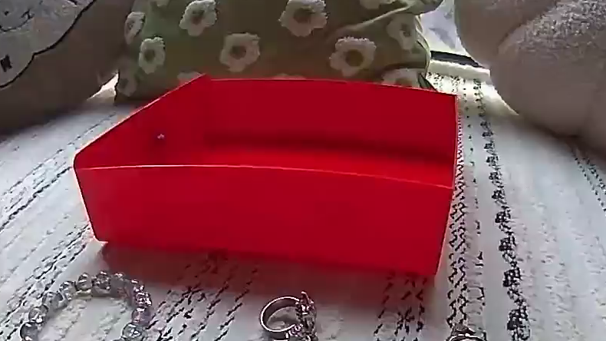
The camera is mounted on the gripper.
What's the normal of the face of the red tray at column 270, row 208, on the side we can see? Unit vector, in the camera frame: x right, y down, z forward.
[-0.26, 0.42, -0.87]
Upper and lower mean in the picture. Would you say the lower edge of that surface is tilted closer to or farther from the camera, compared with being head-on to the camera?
Farther from the camera.
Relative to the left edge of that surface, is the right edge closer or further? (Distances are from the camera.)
Closer.
